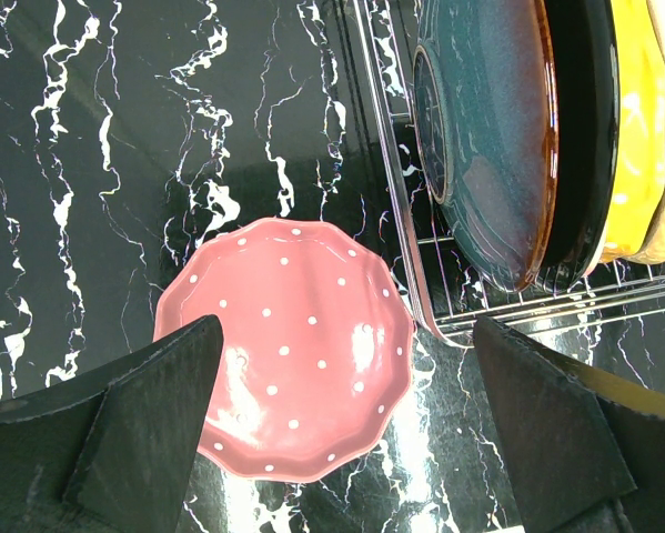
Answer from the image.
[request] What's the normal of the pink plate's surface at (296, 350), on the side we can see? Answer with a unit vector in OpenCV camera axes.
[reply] (0.04, -0.13, -0.99)
